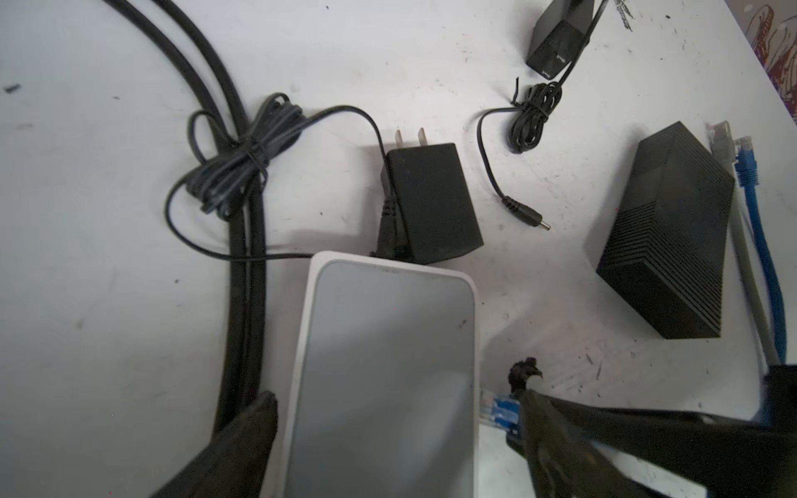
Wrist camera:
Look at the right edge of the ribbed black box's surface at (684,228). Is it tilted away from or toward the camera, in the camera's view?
away
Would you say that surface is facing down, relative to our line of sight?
no
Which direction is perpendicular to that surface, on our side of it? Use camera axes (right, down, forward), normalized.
x=0.32, y=-0.26, z=-0.91
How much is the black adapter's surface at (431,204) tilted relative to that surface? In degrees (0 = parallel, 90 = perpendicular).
3 degrees
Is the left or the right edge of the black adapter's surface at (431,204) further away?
right
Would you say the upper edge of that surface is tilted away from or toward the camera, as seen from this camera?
away
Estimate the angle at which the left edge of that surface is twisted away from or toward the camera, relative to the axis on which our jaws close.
15 degrees toward
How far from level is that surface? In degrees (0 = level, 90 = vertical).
4 degrees
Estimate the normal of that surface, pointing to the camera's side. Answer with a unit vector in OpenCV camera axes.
x=0.27, y=-0.23, z=-0.93
